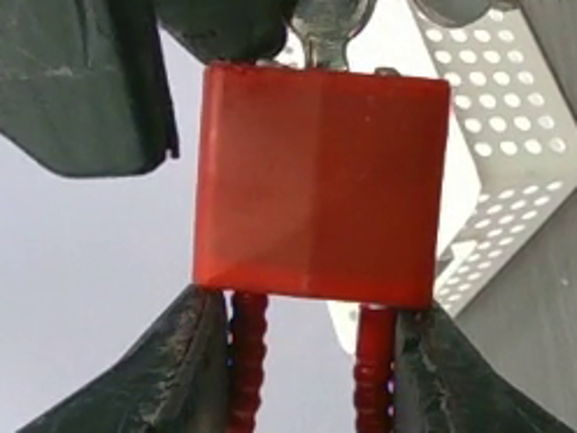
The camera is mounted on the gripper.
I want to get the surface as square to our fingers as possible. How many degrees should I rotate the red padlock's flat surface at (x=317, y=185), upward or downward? turn it 44° downward
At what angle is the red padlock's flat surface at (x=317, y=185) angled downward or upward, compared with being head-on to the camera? 5° downward
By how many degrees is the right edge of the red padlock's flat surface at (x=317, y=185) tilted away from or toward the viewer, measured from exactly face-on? 4° toward the viewer
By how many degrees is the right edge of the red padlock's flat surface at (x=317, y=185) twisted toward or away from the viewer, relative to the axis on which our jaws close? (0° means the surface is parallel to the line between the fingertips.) 4° toward the viewer
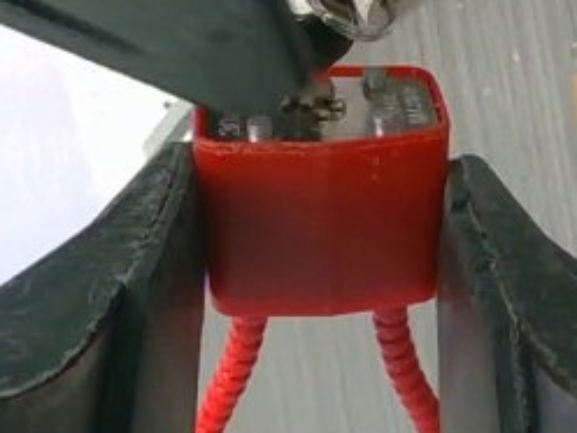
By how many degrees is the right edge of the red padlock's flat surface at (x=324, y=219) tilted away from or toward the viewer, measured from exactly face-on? 2° away from the viewer
